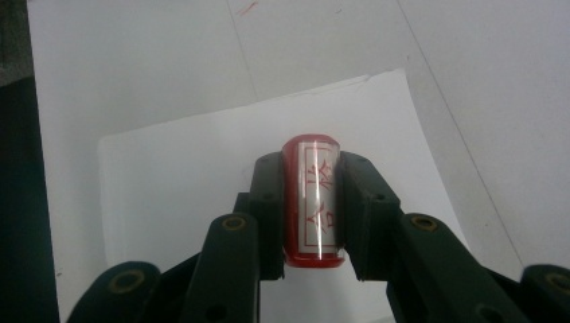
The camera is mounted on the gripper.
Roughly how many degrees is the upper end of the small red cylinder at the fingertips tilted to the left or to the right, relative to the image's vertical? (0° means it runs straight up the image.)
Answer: 0 degrees
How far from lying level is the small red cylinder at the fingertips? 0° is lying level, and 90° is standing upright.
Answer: 4 degrees
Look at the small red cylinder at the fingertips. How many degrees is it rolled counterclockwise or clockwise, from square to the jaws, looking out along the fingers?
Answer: CW by 1 degree
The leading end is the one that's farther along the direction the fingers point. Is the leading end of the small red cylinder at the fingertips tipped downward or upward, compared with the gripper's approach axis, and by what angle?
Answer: up by 54 degrees
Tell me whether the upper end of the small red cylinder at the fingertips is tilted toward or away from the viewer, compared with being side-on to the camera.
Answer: away
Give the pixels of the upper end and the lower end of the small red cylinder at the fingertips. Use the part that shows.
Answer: column 309, row 134 and column 310, row 267
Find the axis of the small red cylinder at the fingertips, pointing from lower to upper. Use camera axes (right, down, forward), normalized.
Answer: [0.02, -0.95, 0.32]
